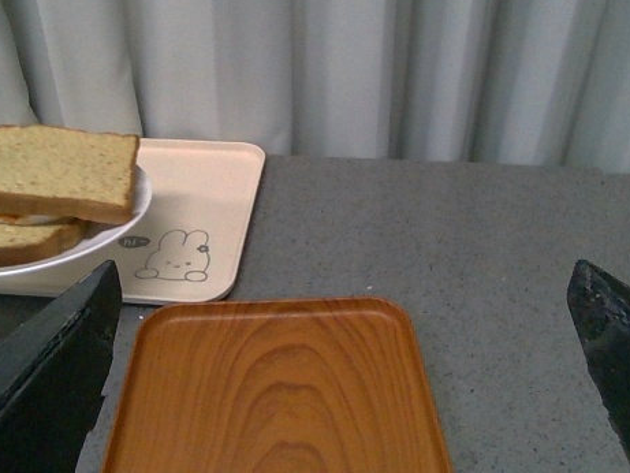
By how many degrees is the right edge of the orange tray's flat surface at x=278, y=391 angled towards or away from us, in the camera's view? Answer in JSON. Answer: {"direction": "towards", "degrees": 2}
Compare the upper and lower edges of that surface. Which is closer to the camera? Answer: Lower.
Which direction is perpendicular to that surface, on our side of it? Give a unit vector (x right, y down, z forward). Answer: (0.01, -0.77, -0.64)
